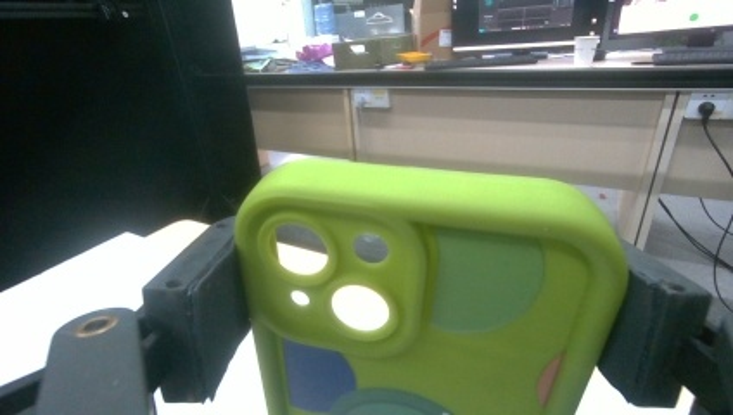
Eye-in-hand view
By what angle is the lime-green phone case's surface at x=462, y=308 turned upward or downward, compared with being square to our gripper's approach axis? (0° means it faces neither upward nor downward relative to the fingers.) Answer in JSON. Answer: {"direction": "down", "degrees": 4}
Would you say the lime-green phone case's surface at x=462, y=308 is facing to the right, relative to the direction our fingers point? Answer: no
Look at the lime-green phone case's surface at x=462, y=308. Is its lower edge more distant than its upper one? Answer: yes
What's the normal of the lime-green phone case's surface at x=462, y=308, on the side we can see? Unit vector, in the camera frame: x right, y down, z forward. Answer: x=-0.19, y=0.36, z=-0.91
